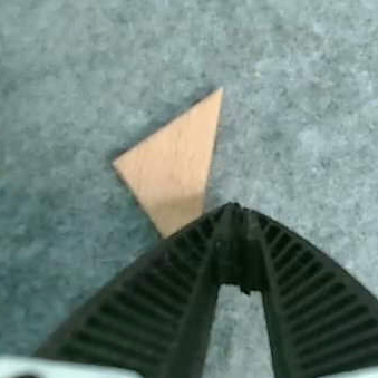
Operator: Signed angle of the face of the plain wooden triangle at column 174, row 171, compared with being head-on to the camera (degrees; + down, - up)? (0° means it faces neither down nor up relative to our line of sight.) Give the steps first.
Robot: Normal (right, down, forward): [-0.09, -0.01, -1.00]
Result: -3
